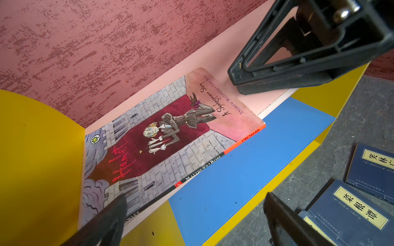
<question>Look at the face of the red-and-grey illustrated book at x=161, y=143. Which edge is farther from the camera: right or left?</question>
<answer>left</answer>
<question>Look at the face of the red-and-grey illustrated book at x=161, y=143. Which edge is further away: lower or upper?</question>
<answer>upper</answer>
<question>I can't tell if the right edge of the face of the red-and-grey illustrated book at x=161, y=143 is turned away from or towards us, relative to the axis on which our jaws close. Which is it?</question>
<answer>towards</answer>
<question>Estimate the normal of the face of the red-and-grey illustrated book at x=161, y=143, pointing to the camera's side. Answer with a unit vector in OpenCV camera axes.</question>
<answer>x=-0.31, y=-0.62, z=-0.72</answer>
